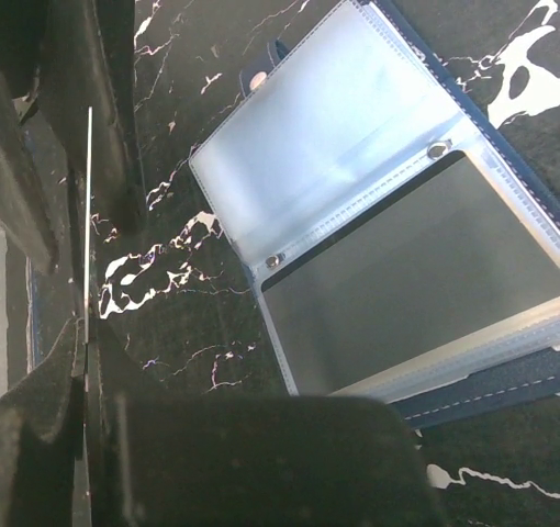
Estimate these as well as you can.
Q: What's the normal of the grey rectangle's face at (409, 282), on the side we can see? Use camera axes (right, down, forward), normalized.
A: x=-0.60, y=-0.19, z=-0.77
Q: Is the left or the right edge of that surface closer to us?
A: Right.
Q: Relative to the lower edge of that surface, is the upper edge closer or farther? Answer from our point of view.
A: Farther.
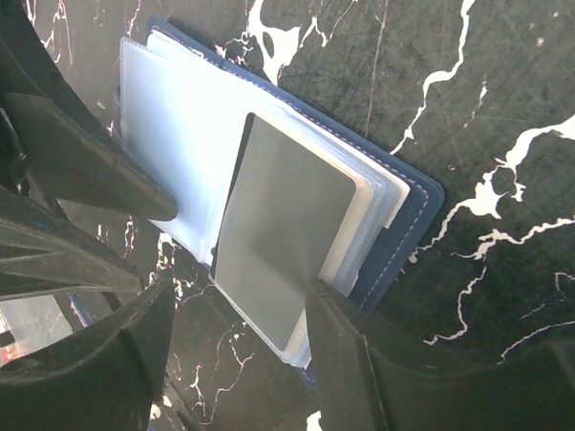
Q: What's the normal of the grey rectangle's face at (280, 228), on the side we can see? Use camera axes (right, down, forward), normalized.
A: x=-0.68, y=0.22, z=-0.70
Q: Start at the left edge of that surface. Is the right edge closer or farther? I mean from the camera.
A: Closer.
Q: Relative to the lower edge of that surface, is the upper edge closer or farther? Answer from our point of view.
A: Closer.
